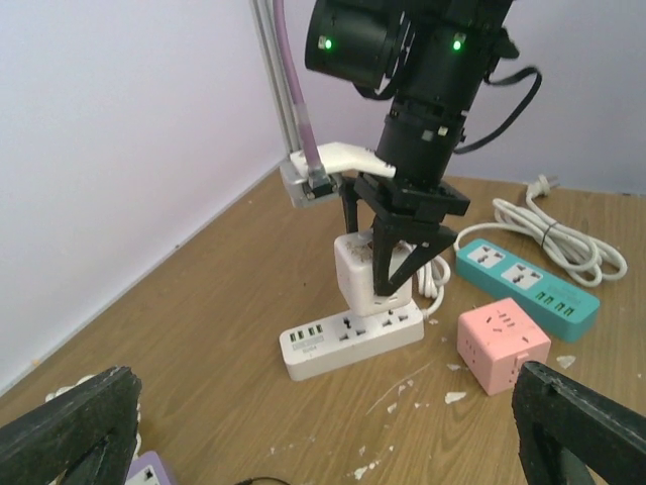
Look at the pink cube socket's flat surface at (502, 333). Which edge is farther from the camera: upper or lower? the upper edge
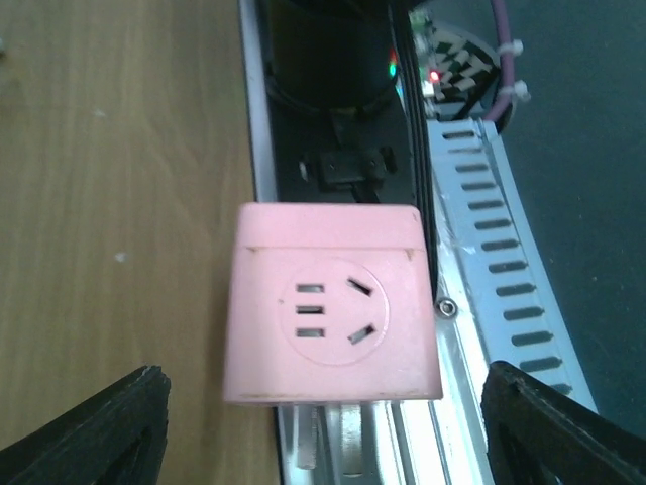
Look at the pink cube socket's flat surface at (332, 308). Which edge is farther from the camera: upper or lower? the upper edge
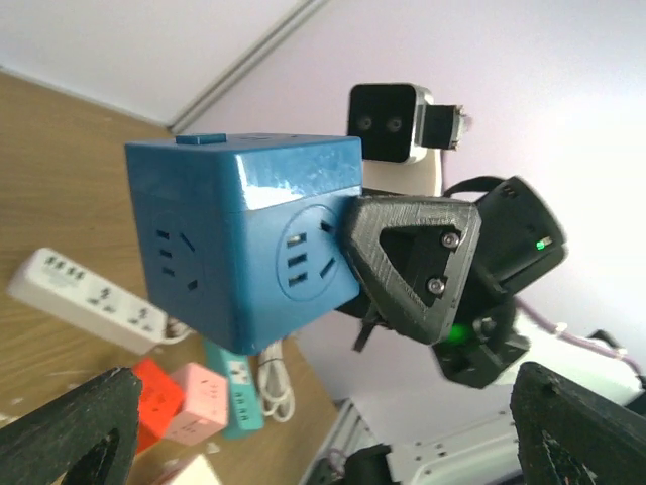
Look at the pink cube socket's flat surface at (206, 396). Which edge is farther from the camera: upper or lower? the upper edge
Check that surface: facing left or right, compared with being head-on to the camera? right
